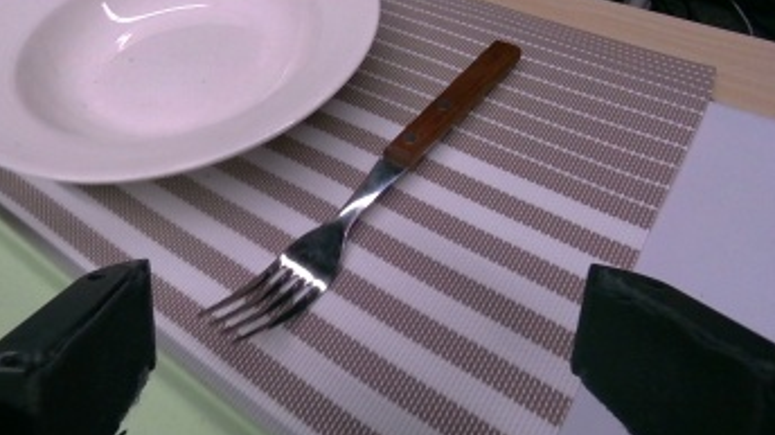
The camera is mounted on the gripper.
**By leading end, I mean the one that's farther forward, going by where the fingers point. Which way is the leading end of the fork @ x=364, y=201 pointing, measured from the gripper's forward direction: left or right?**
Right

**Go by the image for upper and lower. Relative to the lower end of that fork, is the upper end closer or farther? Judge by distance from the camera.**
Farther

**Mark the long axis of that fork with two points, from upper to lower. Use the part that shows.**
x=509, y=41 and x=232, y=346

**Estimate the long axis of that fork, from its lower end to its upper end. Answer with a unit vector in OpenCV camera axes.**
(0.59, -0.68, 0.43)

